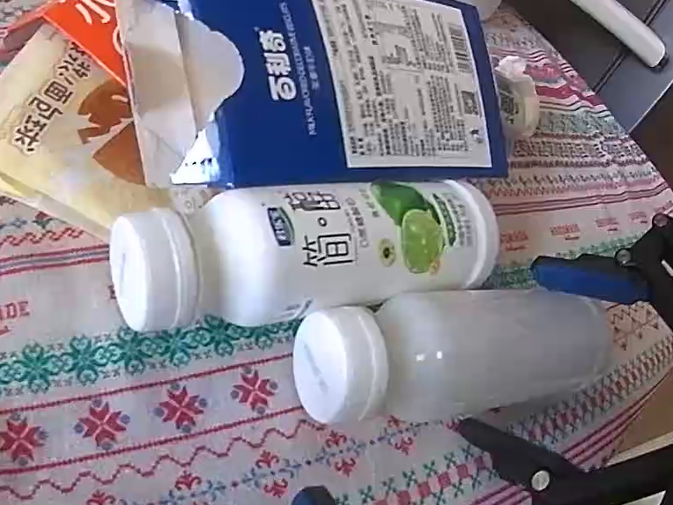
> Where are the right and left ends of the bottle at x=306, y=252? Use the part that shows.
x=497, y=227 and x=113, y=284
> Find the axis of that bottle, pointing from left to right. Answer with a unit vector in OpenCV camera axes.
(0.82, -0.13, 0.56)
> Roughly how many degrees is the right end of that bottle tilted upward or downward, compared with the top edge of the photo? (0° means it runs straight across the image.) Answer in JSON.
{"direction": "up", "degrees": 8}
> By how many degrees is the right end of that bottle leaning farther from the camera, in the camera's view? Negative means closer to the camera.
36
